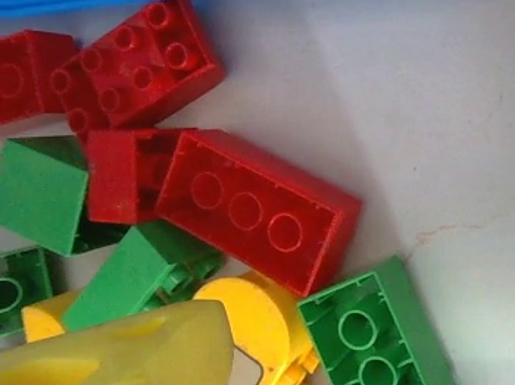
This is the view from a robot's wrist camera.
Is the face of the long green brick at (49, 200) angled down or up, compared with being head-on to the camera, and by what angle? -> down by 11 degrees
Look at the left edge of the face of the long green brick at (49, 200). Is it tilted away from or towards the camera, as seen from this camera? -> away from the camera
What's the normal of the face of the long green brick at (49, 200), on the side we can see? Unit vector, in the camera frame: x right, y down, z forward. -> [-0.55, 0.13, -0.82]
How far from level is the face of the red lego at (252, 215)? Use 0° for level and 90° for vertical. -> 6 degrees
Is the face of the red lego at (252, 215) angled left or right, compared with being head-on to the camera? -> left
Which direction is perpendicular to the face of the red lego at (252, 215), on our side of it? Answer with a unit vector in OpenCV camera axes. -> [-0.50, 0.06, -0.86]
